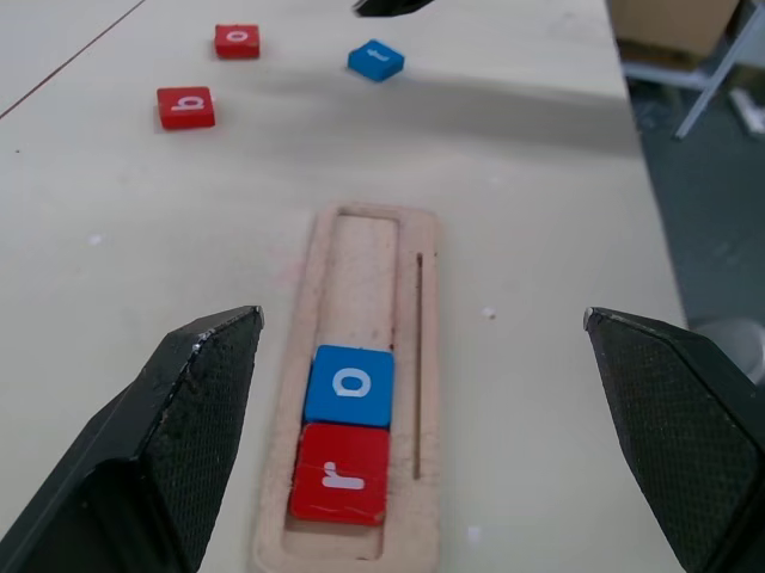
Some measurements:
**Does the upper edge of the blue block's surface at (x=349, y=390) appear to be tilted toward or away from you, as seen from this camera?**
Away from me

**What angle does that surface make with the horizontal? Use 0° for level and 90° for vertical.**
1°

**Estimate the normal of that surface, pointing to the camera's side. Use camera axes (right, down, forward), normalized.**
(0.11, -0.60, -0.79)

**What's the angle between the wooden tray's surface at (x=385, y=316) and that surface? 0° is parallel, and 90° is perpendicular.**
1°

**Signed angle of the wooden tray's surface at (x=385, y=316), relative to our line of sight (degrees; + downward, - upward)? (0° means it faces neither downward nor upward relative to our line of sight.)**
-33

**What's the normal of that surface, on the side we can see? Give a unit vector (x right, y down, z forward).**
(0.12, -0.59, -0.80)

